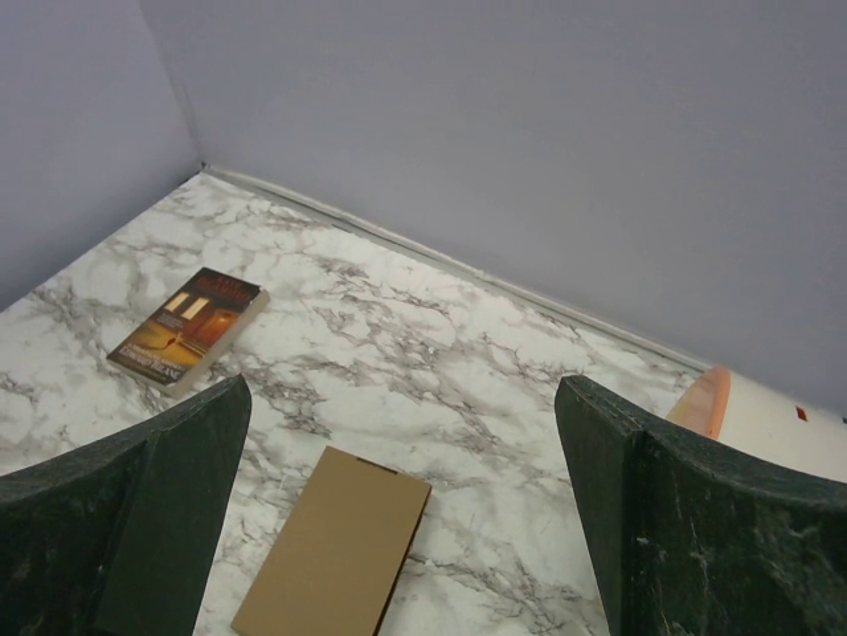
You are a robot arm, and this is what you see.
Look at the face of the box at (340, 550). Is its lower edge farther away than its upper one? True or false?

false

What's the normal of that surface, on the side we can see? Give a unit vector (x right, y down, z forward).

(-0.02, -0.63, -0.77)

